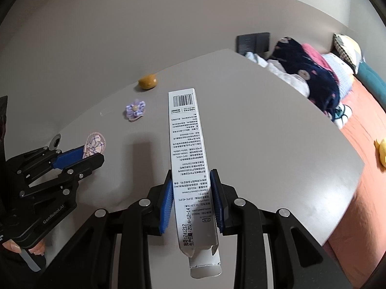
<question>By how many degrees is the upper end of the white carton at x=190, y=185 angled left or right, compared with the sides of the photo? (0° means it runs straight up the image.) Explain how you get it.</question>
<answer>Ends: upper x=181, y=89; lower x=202, y=277
Result: Left by 7 deg.</answer>
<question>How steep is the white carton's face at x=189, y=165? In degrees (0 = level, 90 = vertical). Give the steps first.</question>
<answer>Normal (right, down, forward): x=-0.08, y=-0.42, z=-0.90
Up: x=-0.13, y=-0.51, z=-0.85
Result: 7 deg.</answer>
